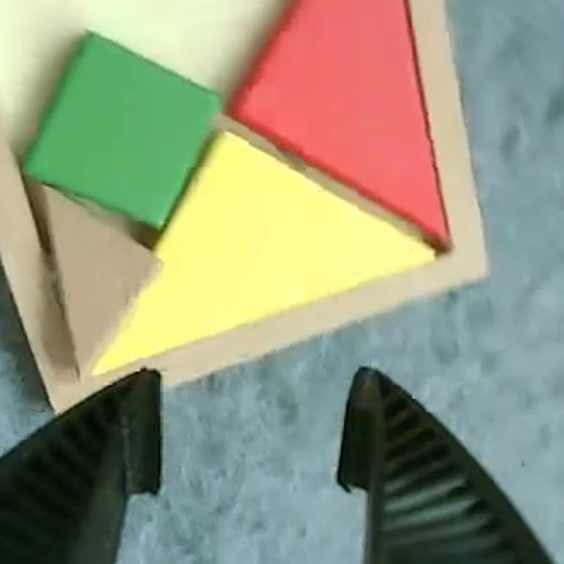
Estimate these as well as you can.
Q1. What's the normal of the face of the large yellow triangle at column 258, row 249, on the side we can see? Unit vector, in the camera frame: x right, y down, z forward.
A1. [0.36, 0.24, -0.90]

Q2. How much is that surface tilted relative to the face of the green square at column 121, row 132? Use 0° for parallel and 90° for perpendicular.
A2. 1°

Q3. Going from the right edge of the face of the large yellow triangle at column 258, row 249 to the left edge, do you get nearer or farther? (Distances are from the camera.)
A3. nearer

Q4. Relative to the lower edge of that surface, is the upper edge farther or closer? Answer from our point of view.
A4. closer

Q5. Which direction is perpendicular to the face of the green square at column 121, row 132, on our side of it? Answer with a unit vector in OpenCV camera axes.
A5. [0.35, 0.23, -0.91]

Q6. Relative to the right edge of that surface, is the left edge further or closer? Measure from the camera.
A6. closer

